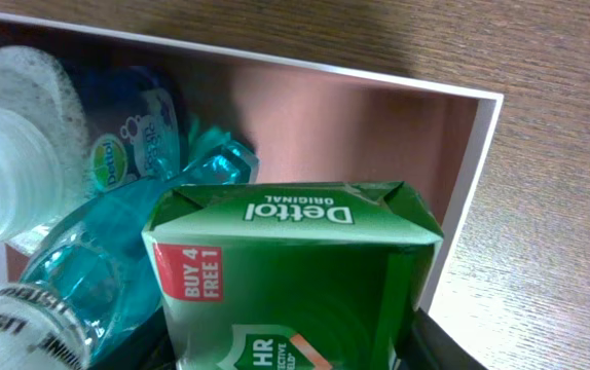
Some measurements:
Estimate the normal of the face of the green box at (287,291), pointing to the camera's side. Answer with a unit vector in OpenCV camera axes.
(0.06, 0.40, -0.92)
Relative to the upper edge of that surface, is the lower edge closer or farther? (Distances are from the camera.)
farther
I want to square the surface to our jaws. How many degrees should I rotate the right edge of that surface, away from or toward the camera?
turn it 1 deg toward the camera
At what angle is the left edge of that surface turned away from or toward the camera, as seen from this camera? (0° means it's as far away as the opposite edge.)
2 deg toward the camera
